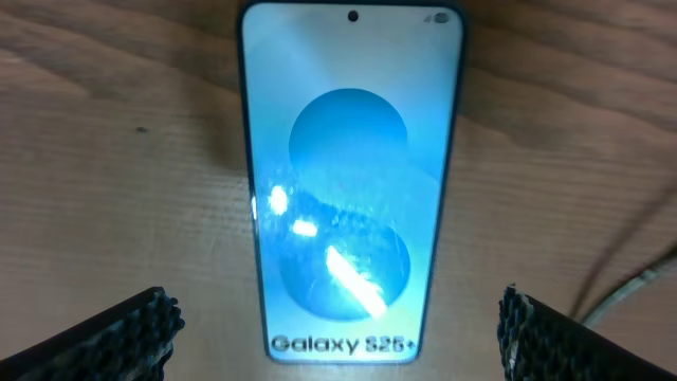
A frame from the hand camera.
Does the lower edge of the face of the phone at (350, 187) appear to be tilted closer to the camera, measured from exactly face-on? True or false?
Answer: False
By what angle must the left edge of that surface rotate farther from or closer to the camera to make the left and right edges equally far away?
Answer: Turn it 4 deg farther from the camera
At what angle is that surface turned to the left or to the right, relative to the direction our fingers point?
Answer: 2 deg right
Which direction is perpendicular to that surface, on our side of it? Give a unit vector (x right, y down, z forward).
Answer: x=0.03, y=0.34, z=-0.94
